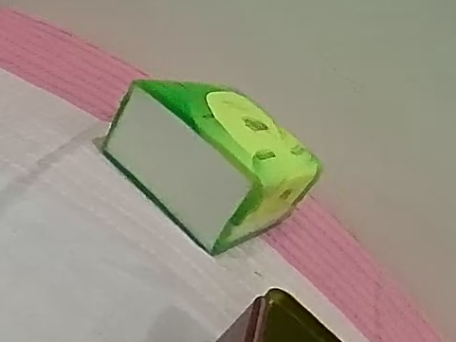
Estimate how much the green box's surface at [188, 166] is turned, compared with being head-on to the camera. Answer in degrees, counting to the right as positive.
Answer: -27
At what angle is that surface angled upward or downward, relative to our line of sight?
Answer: 6° downward.
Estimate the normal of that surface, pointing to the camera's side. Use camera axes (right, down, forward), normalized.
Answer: [-0.40, 0.09, -0.91]
